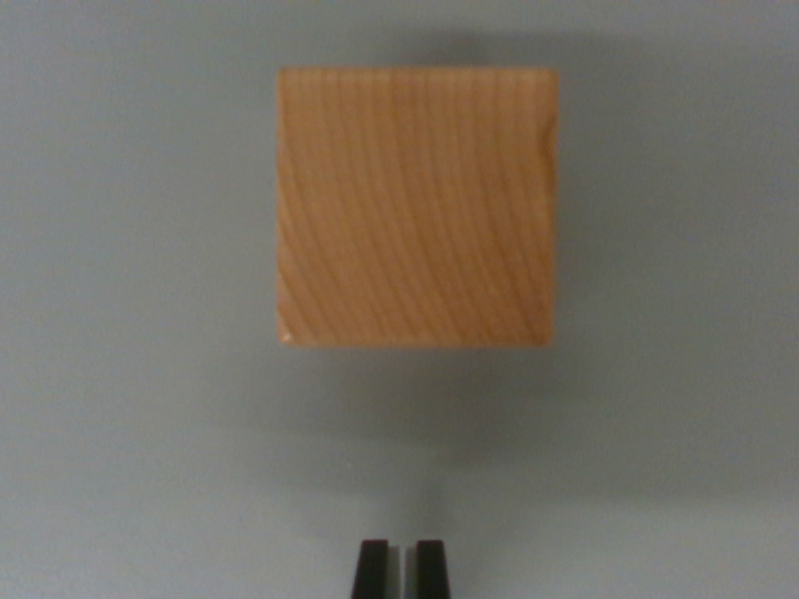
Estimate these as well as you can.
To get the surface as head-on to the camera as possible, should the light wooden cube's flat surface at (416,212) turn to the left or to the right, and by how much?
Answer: Turn it left by 3 degrees.
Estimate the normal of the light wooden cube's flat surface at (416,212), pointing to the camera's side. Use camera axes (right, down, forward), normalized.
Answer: x=0.02, y=0.01, z=-1.00
